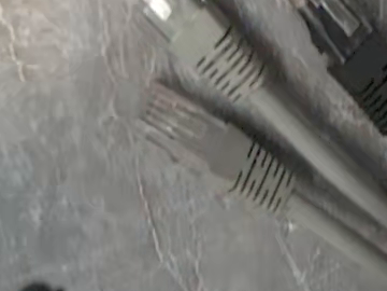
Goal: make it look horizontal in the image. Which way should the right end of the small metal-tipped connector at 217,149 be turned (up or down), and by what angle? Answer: Turn it up by 33°.
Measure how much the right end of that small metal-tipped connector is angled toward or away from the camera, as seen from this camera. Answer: Away from the camera by 13°.
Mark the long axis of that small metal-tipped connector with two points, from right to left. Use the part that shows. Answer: 291,197 and 143,101
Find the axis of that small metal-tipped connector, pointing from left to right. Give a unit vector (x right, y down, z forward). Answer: (0.84, 0.51, 0.19)
